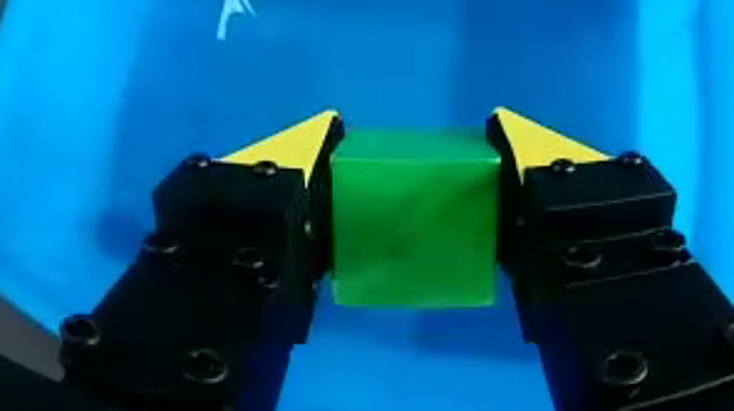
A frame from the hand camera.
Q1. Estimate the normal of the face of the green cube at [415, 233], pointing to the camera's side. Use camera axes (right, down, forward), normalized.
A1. x=-0.07, y=0.27, z=-0.96

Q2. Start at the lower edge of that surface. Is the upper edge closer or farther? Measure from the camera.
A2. closer

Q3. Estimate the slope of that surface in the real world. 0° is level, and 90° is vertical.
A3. 16°

